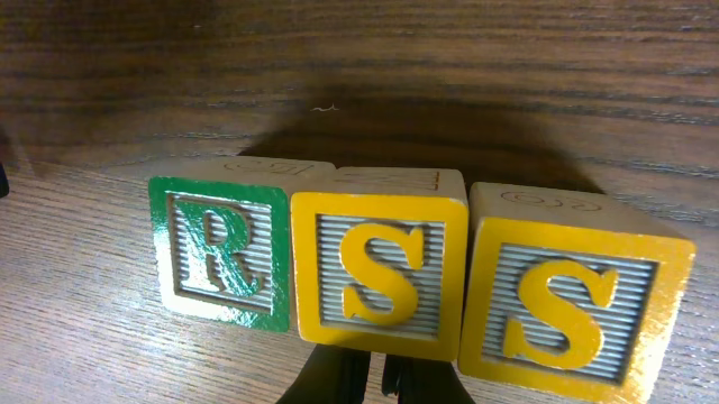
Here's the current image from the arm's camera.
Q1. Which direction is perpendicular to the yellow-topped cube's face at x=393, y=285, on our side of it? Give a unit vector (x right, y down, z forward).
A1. [-0.22, 0.25, -0.94]

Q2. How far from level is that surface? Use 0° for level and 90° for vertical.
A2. 1 degree.

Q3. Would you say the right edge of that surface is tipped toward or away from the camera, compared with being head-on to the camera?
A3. Toward the camera.

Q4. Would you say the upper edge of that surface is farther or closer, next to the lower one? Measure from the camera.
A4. Closer.

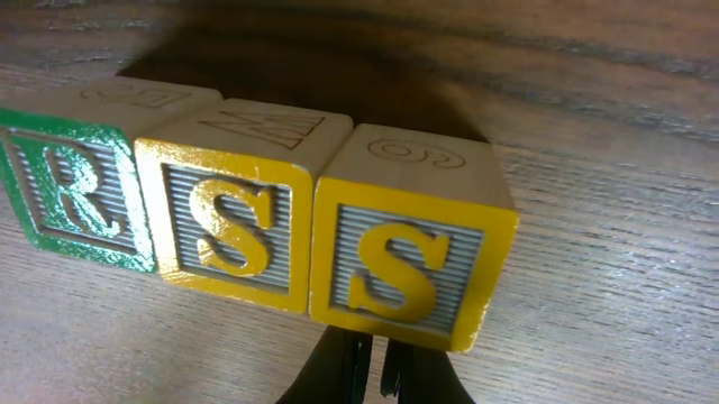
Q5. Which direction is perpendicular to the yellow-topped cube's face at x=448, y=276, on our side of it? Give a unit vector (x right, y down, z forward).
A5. [-0.19, 0.45, -0.87]

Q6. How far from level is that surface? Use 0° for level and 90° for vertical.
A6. 0 degrees.

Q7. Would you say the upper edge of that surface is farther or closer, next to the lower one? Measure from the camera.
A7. Closer.

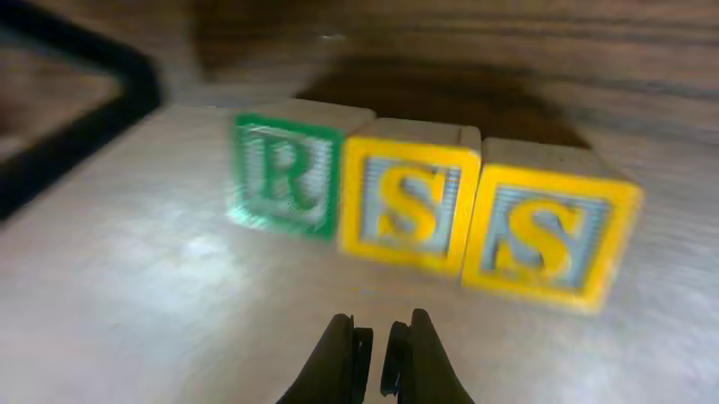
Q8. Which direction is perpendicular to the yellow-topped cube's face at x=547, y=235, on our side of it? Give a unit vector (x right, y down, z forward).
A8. [-0.28, 0.36, -0.89]

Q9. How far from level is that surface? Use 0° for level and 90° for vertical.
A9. 0 degrees.

